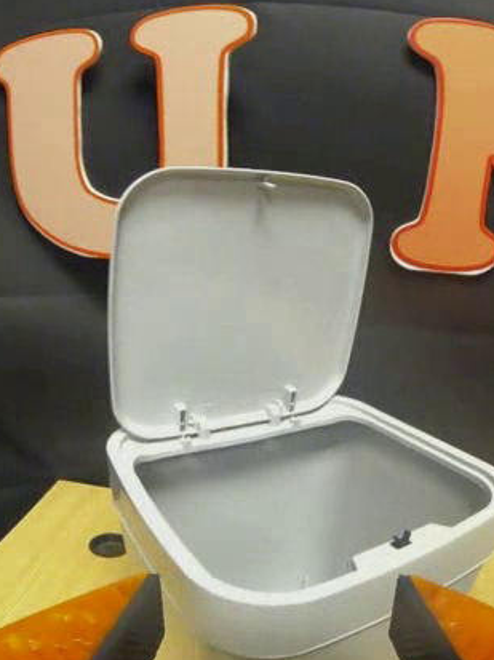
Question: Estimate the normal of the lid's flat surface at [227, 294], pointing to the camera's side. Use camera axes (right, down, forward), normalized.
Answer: (0.49, 0.31, -0.82)

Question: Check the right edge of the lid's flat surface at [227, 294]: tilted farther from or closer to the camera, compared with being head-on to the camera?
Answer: Farther from the camera.

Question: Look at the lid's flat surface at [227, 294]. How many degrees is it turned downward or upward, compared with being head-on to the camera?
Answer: 16 deg downward.

